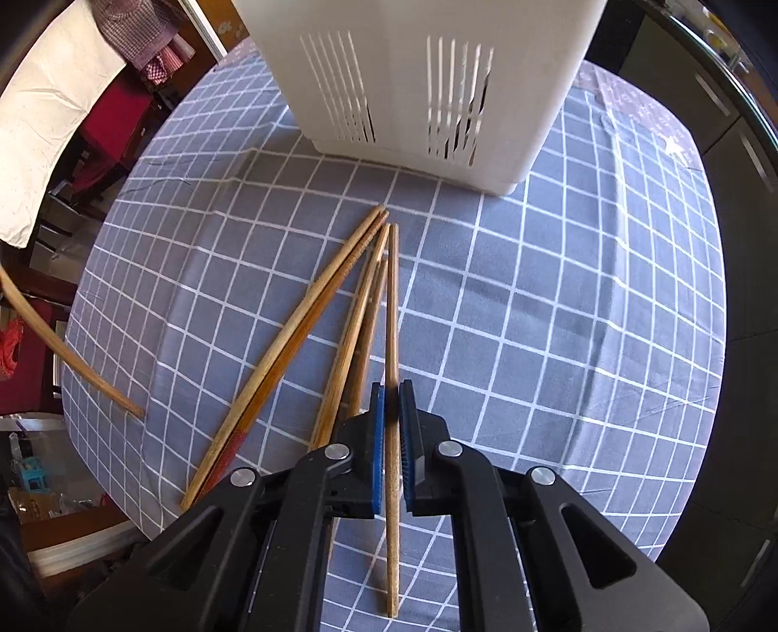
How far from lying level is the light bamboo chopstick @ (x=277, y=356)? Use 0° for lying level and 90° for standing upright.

1 degree

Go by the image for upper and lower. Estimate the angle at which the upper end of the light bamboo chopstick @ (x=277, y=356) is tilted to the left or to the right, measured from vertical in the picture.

34 degrees to the right

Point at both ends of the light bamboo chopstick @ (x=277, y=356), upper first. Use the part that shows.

(x=386, y=208) and (x=186, y=511)

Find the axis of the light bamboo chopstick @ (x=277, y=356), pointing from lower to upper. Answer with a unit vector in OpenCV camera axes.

(0.58, -0.81, 0.10)

